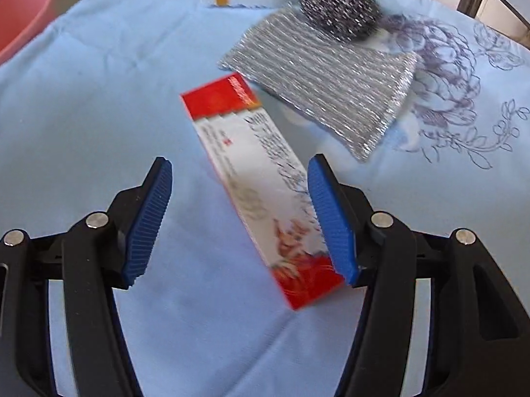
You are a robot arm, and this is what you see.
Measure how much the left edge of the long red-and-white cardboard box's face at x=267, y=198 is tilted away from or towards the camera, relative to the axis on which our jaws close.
away by 12°

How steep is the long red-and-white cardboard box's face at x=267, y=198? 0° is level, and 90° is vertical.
8°

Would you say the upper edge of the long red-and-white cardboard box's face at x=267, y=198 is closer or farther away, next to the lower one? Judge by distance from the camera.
farther away

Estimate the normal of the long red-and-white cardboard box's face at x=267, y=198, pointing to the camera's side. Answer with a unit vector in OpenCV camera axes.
(-0.12, -0.27, -0.96)

